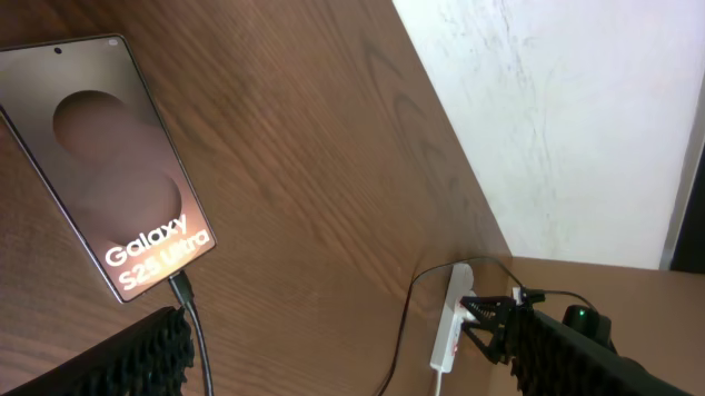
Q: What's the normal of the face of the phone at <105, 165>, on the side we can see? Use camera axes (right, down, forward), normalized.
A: (0.77, 0.05, -0.63)
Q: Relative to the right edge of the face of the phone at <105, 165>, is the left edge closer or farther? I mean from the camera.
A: Closer.
